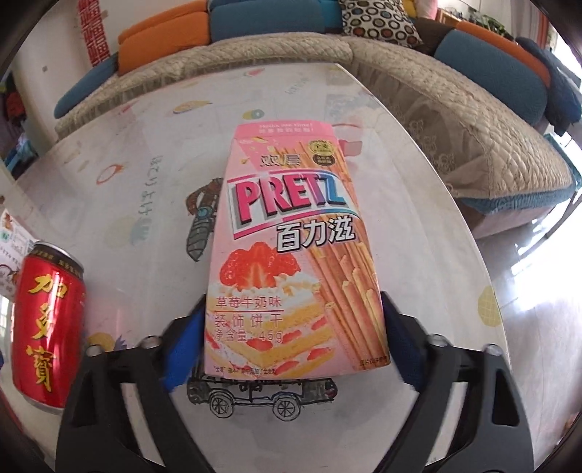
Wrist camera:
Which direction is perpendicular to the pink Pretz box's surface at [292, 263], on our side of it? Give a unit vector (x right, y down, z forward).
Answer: x=-0.01, y=-0.51, z=-0.86
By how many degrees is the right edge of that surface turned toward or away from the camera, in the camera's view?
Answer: 0°.
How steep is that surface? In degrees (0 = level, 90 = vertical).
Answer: 1°.
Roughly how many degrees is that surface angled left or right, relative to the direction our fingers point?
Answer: 0°.
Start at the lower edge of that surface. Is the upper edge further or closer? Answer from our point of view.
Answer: Further.
